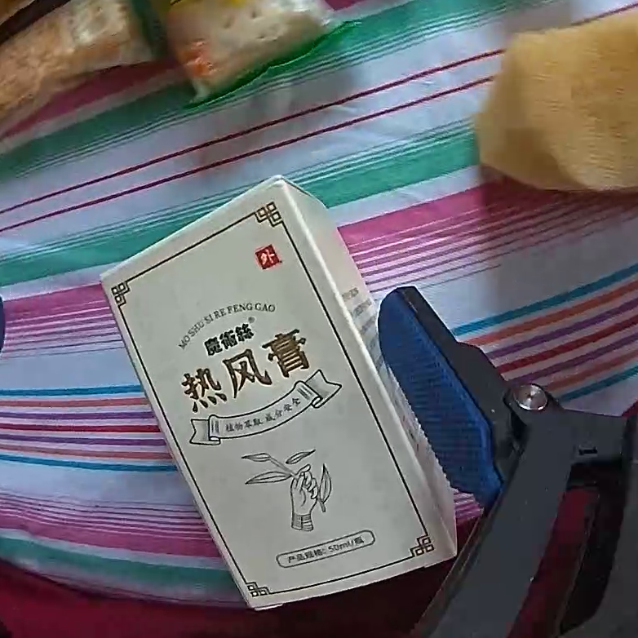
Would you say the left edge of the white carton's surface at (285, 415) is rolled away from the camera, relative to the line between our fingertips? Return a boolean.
True
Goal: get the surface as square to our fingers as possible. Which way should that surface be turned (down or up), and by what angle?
Turn it down by 29°.
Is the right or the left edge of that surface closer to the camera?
Right.
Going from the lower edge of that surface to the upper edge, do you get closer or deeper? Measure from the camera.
Closer.
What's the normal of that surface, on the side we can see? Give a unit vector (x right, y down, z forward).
x=-0.18, y=0.10, z=-0.98
